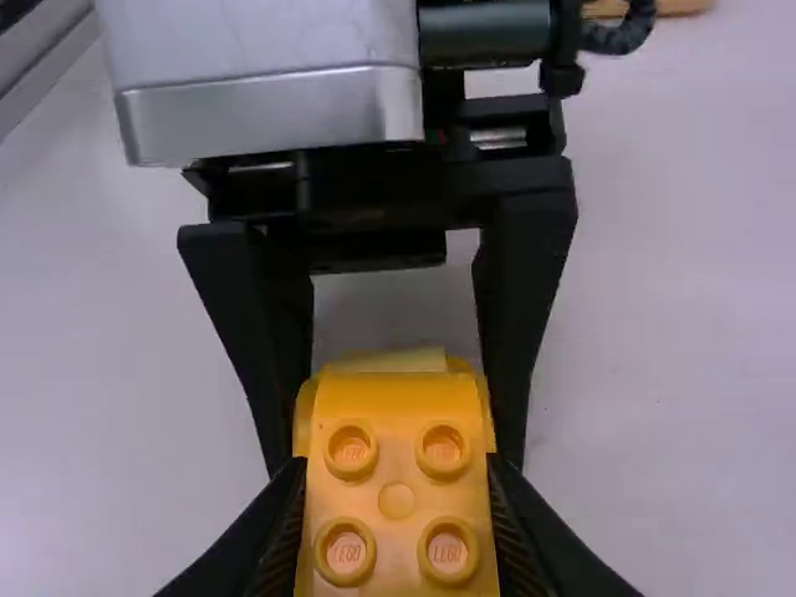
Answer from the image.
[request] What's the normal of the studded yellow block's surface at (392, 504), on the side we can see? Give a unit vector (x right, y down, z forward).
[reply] [-0.02, -0.60, -0.80]
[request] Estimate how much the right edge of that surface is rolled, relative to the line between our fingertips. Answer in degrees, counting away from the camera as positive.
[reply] 0
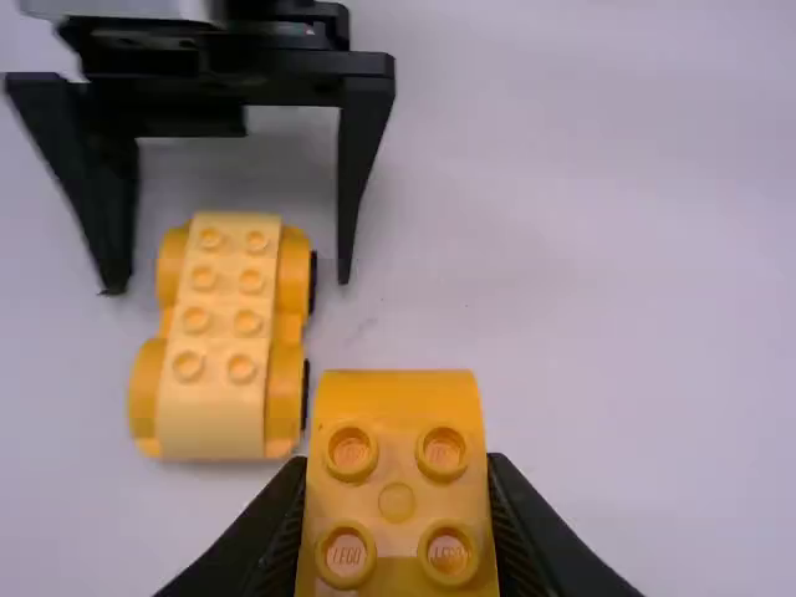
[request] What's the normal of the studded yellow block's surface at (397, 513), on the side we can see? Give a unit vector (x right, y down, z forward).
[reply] [0.01, -0.50, -0.87]
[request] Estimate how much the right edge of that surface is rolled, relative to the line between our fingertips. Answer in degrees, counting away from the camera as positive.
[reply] 2
